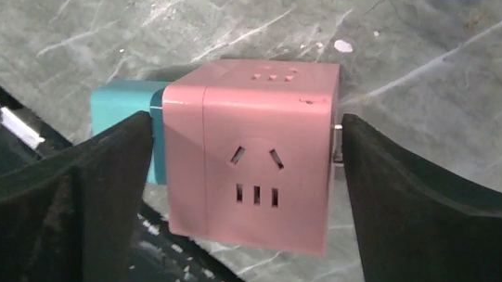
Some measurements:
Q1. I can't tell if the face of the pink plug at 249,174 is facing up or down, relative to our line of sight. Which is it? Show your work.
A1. Normal (right, down, forward): [-0.23, 0.37, -0.90]
Result: down

